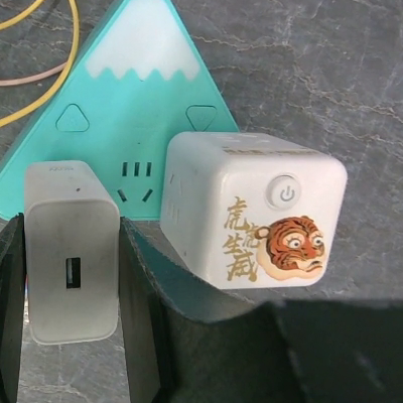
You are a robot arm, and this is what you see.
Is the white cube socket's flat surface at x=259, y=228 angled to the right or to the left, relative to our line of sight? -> Right
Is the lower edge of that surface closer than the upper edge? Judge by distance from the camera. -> No
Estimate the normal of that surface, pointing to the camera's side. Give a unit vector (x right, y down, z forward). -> x=0.37, y=0.33, z=-0.87
